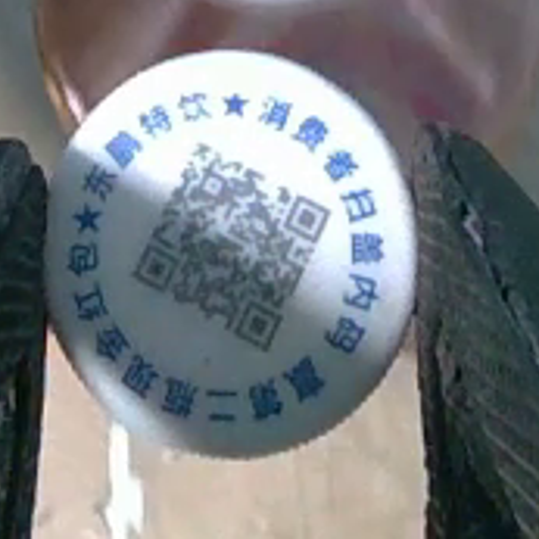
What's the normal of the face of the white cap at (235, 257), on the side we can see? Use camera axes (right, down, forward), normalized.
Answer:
x=-0.03, y=-0.01, z=-1.00
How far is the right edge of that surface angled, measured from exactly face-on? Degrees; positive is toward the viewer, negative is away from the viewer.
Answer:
3
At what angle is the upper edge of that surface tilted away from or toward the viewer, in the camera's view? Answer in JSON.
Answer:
{"direction": "away", "degrees": 1}
